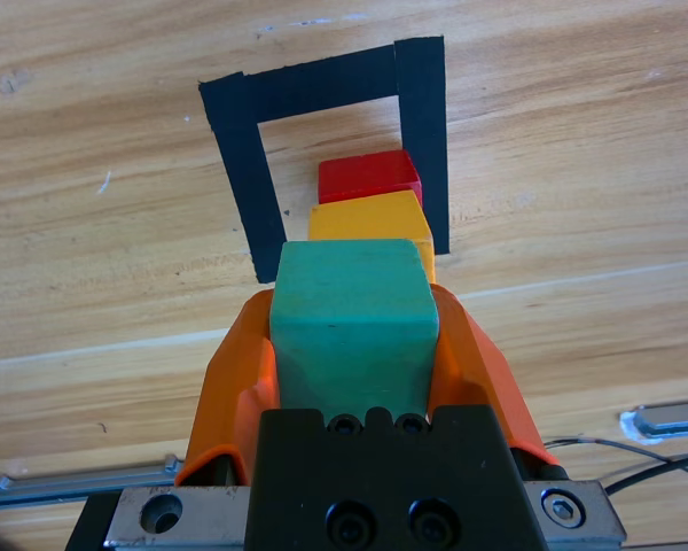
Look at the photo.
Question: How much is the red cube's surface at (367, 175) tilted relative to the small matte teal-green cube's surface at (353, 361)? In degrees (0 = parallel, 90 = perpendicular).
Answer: 86 degrees

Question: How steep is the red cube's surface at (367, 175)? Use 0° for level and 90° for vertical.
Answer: 88 degrees

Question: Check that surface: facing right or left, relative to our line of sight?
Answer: left

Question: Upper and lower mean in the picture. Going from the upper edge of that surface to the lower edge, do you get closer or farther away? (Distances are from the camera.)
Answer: closer

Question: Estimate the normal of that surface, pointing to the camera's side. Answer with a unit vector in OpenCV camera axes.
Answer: (-0.15, -0.81, -0.56)

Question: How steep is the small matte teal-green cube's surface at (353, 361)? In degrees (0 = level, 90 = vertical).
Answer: 3 degrees

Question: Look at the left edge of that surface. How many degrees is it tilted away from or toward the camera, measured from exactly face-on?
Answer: 6 degrees toward the camera

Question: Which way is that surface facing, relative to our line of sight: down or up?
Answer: down

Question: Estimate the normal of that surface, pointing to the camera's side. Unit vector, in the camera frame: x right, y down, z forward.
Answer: (0.06, 0.50, -0.87)

